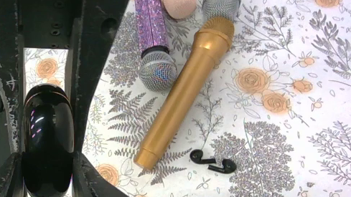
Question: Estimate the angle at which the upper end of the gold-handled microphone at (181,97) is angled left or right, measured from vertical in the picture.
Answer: right by 29 degrees

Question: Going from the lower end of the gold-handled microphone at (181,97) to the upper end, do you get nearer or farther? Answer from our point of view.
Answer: farther

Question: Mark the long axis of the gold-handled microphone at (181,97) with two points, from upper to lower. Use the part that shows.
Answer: (225,18) and (142,166)

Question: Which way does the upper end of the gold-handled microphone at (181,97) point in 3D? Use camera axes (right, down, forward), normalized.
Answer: [0.43, -0.83, 0.36]

